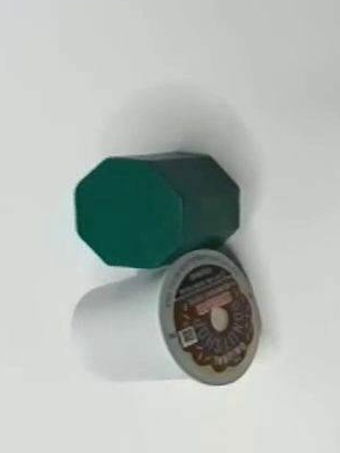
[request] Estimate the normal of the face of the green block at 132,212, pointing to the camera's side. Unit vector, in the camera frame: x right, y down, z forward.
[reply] [-0.52, 0.15, -0.84]
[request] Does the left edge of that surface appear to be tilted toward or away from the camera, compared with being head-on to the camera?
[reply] away
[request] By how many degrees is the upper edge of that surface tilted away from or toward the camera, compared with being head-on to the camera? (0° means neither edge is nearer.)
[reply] toward by 9 degrees
